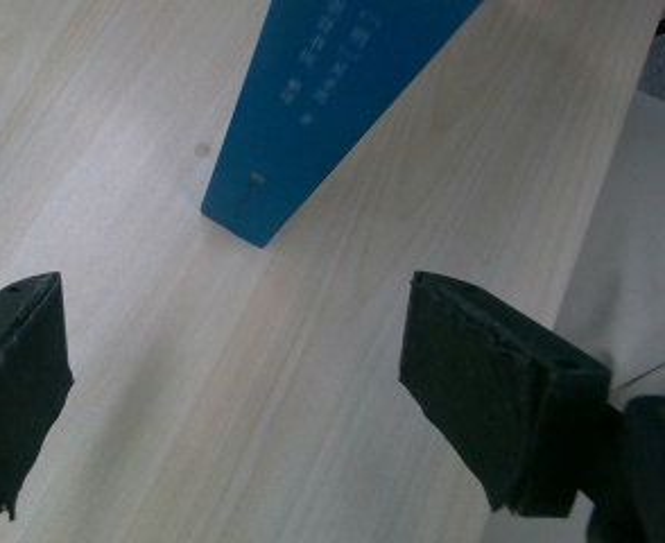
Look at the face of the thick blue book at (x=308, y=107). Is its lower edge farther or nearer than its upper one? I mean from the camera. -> Farther
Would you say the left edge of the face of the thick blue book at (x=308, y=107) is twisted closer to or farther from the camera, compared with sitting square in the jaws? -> Farther
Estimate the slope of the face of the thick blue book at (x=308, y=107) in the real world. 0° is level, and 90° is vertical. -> 90 degrees
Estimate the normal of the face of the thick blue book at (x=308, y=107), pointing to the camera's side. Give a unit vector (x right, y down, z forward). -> (-0.41, 0.83, -0.38)
